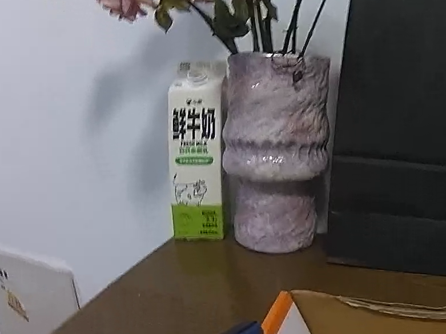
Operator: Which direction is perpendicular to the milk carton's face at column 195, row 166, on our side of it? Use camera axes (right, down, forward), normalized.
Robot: [-0.20, 0.19, -0.96]
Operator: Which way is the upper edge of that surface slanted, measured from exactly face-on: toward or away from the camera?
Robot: toward
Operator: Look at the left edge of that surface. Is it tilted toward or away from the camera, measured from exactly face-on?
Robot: away
